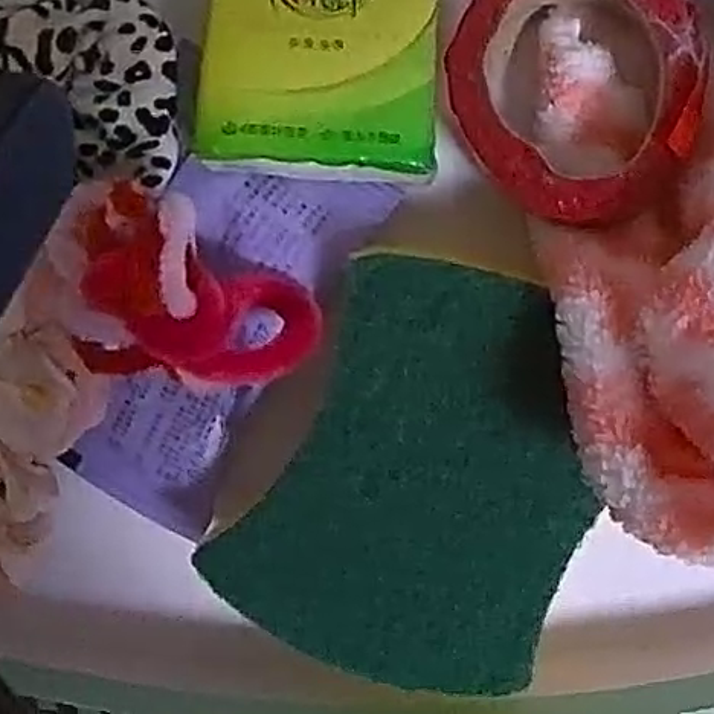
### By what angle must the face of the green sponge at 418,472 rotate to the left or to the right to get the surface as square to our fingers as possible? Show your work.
Normal (right, down, forward): (-0.11, 0.24, -0.96)
Fingers: (0.09, -0.75, 0.66)
Result: turn it to the right by 1 degree

